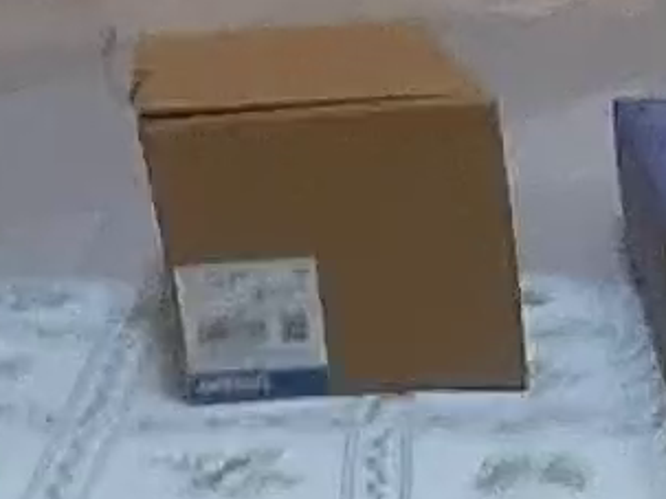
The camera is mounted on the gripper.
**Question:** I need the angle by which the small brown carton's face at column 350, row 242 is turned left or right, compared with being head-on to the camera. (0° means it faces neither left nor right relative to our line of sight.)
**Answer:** Right by 4°

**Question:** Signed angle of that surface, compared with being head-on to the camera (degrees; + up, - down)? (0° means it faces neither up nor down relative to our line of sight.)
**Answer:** -12

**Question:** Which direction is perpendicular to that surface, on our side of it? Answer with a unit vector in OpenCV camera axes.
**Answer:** [0.06, 0.20, -0.98]

